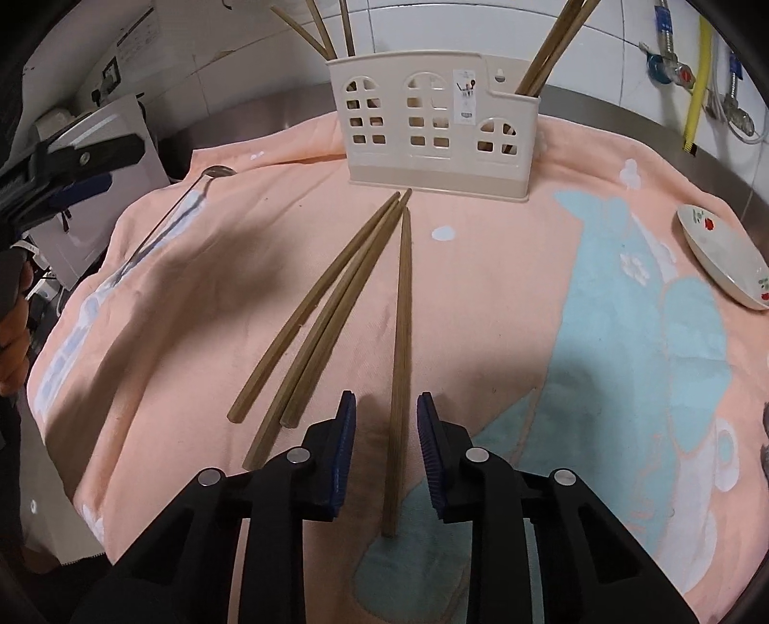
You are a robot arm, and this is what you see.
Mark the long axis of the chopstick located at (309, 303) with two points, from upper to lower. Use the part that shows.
(398, 192) and (231, 421)

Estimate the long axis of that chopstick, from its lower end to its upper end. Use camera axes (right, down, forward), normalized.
(0.39, -0.72, 0.58)

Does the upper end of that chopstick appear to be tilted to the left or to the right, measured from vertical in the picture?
Right

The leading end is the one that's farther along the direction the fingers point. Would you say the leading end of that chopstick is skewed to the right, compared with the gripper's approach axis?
Yes

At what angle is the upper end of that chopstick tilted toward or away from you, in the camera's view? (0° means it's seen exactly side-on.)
37 degrees away

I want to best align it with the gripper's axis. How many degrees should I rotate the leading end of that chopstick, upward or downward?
Turn it 39 degrees down

